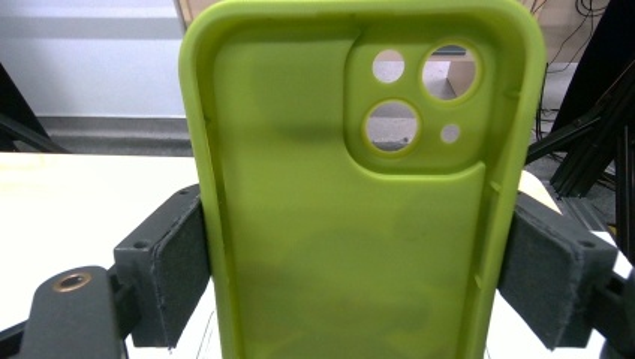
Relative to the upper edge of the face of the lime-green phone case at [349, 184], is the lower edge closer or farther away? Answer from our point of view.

Farther away

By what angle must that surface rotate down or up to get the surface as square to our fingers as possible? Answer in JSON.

{"turn": "up", "degrees": 1}

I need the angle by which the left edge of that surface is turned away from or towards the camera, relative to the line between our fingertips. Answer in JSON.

{"direction": "away", "degrees": 2}

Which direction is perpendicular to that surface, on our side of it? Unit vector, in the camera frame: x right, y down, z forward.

(-0.04, 0.31, -0.95)

